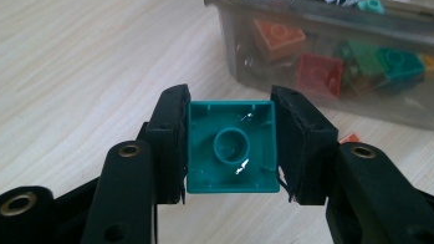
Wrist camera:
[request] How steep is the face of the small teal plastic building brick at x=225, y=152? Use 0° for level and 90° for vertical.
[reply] 9 degrees.
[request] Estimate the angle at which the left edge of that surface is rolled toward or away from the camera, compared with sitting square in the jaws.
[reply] Toward by 3 degrees.
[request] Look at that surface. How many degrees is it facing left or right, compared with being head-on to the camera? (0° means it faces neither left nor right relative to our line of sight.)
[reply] Right by 7 degrees.
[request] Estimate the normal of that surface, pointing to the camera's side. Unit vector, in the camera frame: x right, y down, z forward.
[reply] [0.09, -0.17, -0.98]
